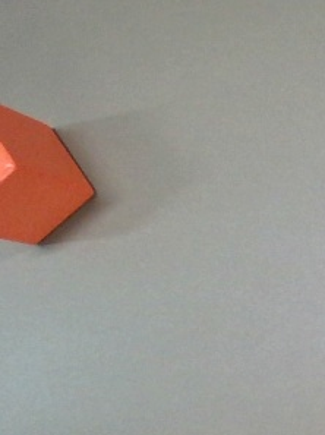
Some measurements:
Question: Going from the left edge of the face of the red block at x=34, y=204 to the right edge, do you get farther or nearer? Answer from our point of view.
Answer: Farther.

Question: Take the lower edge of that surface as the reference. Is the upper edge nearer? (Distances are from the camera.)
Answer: Yes.

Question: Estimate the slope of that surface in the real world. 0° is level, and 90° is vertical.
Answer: 83°.

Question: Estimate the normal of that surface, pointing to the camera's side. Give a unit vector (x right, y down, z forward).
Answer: x=0.51, y=0.76, z=-0.41

